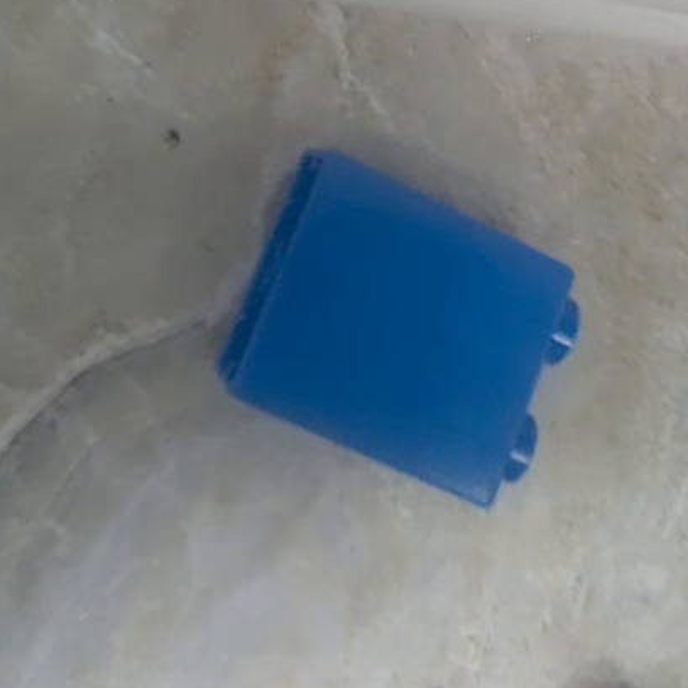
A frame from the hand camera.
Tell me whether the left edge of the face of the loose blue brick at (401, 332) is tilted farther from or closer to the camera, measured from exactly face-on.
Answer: Closer.
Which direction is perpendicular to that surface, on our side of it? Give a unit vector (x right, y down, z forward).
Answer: x=0.22, y=0.17, z=-0.96
